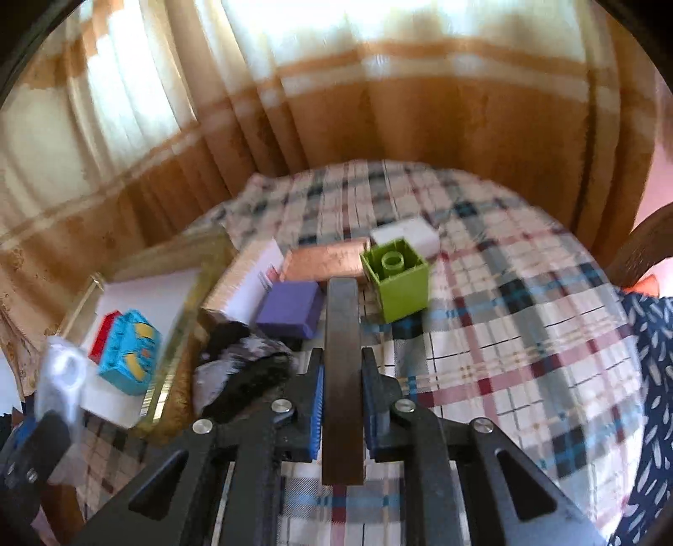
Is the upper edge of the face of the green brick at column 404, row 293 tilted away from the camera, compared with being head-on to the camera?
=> No.
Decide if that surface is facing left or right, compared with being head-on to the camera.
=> Right.
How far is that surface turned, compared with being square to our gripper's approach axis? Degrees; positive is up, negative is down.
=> -27
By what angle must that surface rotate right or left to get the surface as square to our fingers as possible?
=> Turn it 17° left.
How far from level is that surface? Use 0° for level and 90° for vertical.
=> 90°.
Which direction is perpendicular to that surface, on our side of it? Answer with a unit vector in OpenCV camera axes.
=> [0.25, 0.60, -0.76]
